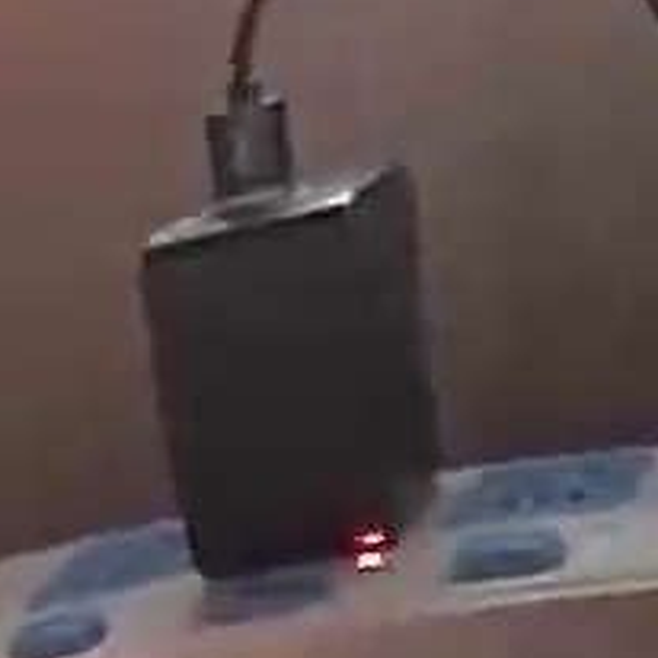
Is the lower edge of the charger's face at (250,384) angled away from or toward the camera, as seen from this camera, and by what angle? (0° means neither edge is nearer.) away from the camera by 15 deg
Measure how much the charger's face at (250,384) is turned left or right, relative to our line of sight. left by 6 deg
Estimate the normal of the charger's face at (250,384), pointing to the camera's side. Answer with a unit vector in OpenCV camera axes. (-0.08, 0.23, -0.97)
